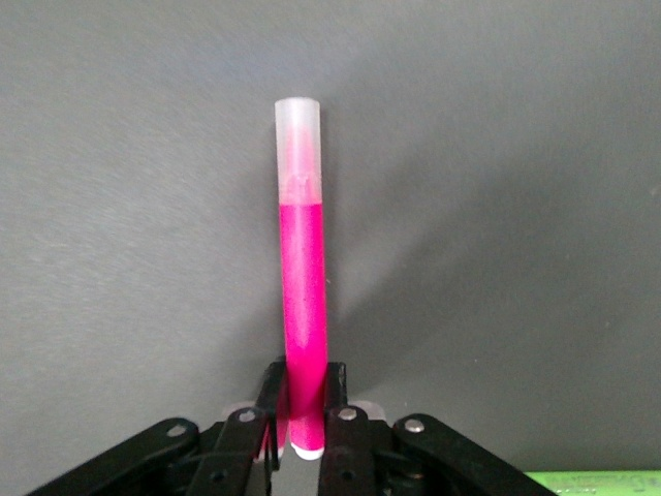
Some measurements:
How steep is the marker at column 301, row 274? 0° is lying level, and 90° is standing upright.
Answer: 2°.
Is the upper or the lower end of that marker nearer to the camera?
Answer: Upper.
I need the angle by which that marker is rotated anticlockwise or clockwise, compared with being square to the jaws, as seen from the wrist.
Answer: 1° anticlockwise.
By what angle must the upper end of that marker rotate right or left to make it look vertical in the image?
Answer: Turn it 3° right.
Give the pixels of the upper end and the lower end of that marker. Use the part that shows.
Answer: column 294, row 98 and column 310, row 458
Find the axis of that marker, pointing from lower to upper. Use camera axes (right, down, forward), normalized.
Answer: (-0.04, -0.99, -0.09)
